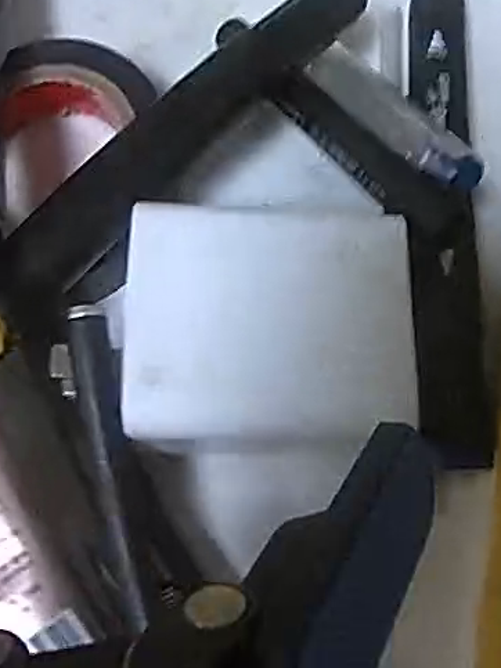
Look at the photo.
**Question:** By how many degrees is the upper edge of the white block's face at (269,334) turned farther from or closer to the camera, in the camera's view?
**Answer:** farther by 16°

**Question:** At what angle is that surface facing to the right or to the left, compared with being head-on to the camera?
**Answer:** right by 3°

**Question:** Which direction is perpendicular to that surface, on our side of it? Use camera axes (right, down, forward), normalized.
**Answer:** x=0.03, y=-0.28, z=-0.96

